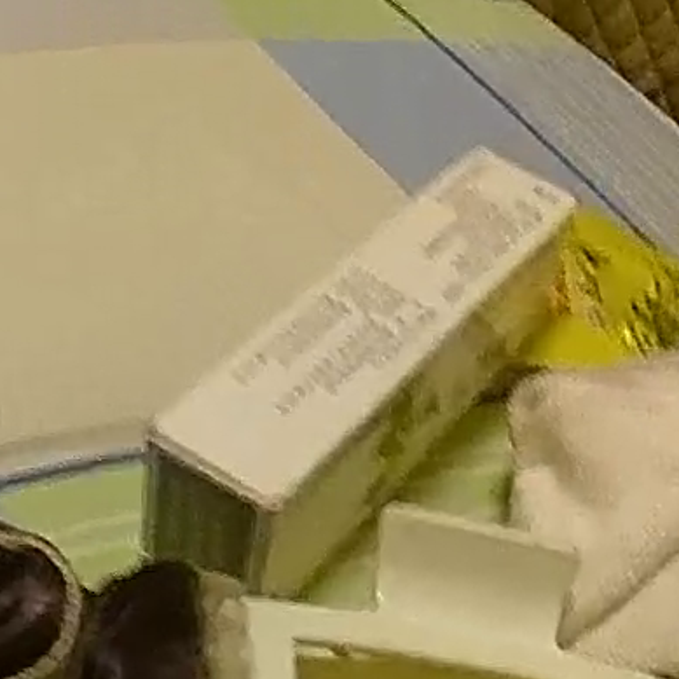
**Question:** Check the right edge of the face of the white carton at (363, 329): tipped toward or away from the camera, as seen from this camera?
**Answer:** away from the camera

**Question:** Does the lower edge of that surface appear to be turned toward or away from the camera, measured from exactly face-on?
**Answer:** toward the camera

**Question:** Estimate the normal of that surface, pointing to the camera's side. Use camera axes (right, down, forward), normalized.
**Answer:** [0.22, -0.72, -0.66]

